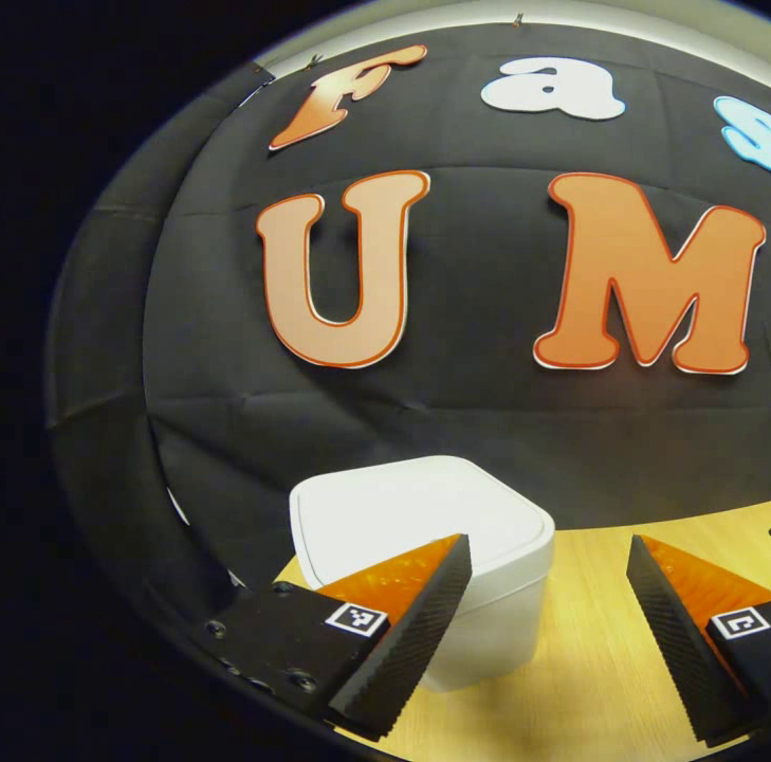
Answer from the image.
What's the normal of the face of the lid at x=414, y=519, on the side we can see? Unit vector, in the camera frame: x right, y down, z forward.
[-0.04, -0.98, -0.21]
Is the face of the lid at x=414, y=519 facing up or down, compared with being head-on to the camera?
Up
